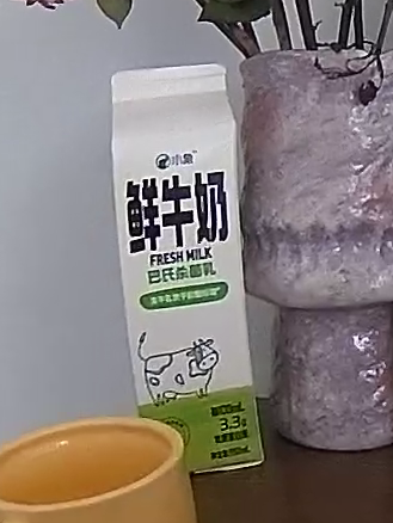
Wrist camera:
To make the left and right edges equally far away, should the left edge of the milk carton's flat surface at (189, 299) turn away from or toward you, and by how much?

Turn it away from me by 6 degrees

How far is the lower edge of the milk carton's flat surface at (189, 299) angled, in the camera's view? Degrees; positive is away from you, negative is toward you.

10

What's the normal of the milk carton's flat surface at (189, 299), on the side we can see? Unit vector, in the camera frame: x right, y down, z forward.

[0.11, 0.13, -0.99]

